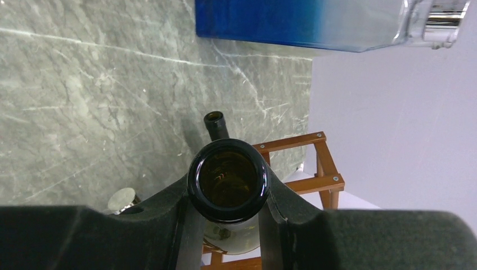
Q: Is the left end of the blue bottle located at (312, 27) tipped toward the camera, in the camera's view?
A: no
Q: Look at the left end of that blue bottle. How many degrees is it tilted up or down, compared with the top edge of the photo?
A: up by 2°
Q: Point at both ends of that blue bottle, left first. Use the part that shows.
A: (196, 22) and (458, 33)
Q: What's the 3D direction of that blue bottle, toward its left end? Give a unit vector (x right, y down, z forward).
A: x=-0.71, y=-0.31, z=0.63
